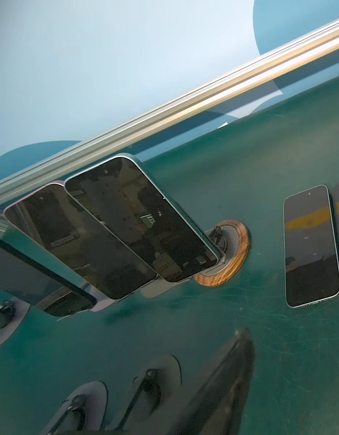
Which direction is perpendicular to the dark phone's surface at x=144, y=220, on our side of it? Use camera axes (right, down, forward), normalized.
x=-0.34, y=0.53, z=-0.78

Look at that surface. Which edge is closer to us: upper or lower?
the upper edge

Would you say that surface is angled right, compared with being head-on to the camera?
no

